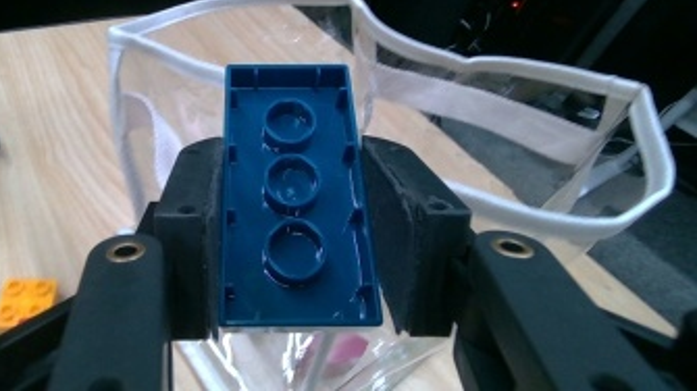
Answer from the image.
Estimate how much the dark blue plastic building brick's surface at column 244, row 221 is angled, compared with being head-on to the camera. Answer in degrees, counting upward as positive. 19
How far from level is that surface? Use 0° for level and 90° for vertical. 20 degrees
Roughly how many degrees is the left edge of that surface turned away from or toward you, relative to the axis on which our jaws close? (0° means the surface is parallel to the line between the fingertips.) Toward by 1 degree
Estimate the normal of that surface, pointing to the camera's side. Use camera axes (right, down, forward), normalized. (0.20, -0.38, -0.90)
